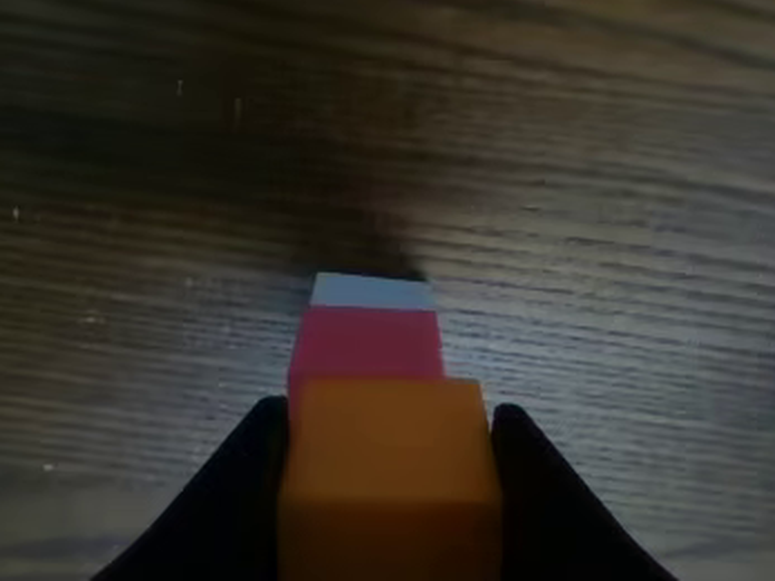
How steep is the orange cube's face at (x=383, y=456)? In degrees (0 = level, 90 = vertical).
79 deg.
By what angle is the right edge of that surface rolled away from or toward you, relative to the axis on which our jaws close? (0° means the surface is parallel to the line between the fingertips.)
Away by 3 deg.
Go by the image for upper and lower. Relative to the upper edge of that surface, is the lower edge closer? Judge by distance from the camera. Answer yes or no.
Yes.
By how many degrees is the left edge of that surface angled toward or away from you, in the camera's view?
Toward by 4 deg.
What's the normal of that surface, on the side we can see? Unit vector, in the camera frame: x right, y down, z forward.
x=0.05, y=-0.85, z=-0.53
